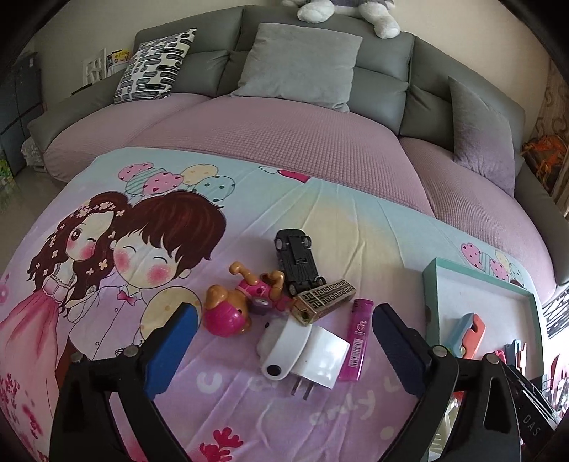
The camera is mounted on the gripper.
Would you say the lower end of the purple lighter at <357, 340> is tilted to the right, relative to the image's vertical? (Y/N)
N
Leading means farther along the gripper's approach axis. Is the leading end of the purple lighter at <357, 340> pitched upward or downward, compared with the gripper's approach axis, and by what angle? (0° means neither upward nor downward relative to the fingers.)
Up by 39°
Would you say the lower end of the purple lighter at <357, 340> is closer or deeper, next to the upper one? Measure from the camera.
Closer
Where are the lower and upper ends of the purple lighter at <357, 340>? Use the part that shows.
<350, 382> and <362, 298>
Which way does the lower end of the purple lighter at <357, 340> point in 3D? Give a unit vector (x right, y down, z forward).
[-0.25, 0.75, -0.62]
